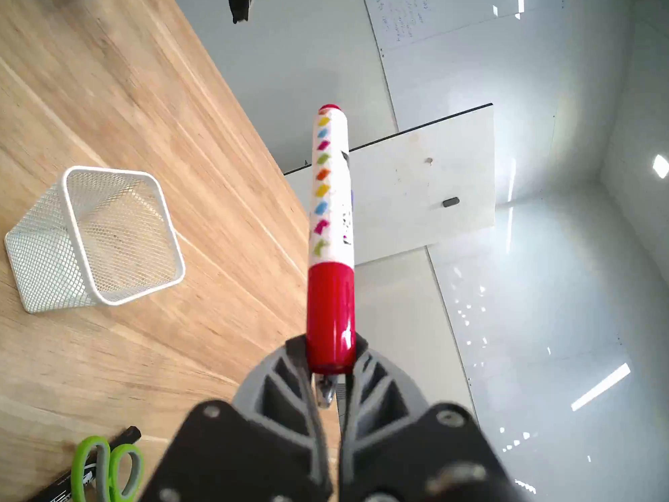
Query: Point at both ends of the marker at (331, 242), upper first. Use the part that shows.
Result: (331, 104) and (331, 374)
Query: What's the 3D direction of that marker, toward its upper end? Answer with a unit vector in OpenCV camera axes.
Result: (0.00, -0.83, 0.56)
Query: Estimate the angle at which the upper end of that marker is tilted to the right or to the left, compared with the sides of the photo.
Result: 0°
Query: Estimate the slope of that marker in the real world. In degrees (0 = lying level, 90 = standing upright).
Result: 6°
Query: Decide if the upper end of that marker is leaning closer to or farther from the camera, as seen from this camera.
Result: farther from the camera
